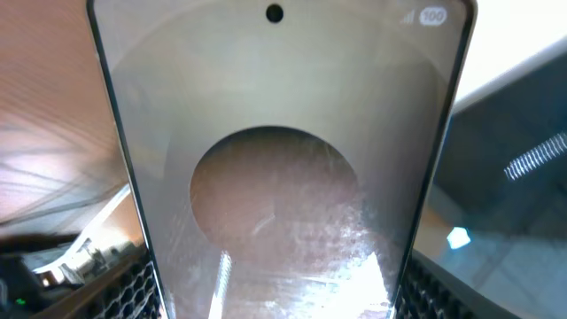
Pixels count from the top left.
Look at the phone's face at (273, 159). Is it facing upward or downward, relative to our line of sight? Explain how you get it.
Normal (right, down, forward): [-0.04, 0.40, -0.92]
Result: Downward
